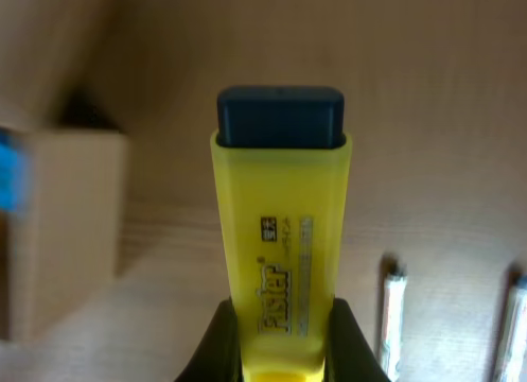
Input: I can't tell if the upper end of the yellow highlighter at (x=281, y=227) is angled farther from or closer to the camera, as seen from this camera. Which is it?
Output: closer
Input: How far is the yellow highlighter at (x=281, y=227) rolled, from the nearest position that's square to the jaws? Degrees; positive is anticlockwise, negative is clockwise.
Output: -1
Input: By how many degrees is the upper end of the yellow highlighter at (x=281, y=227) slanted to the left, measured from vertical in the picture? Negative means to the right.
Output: -1
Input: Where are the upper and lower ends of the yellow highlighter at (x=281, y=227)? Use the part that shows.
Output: (x=283, y=86) and (x=279, y=381)
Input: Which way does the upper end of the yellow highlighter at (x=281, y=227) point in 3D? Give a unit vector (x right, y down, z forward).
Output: (-0.01, -0.91, -0.41)
